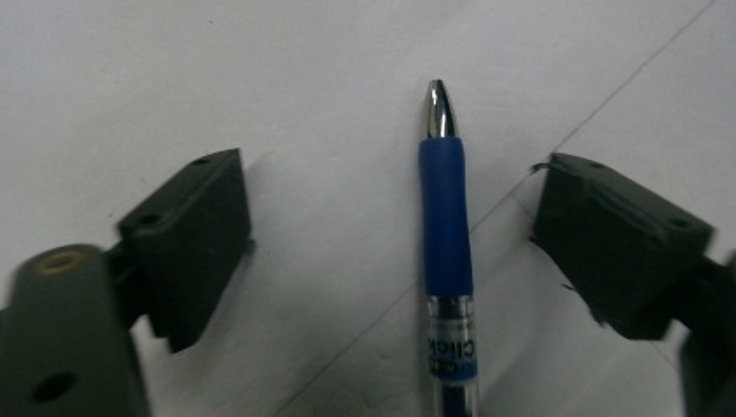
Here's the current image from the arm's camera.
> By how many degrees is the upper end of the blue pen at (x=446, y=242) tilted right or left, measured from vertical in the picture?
3° left
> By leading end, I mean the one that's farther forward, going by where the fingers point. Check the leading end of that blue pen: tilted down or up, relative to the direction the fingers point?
Up
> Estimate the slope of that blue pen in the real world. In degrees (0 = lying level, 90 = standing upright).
5°
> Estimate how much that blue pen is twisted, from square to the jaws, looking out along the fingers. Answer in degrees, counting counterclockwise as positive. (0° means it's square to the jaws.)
2
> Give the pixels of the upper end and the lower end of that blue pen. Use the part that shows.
(x=437, y=80) and (x=455, y=416)
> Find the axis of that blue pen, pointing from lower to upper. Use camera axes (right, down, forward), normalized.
[-0.02, -0.99, 0.15]
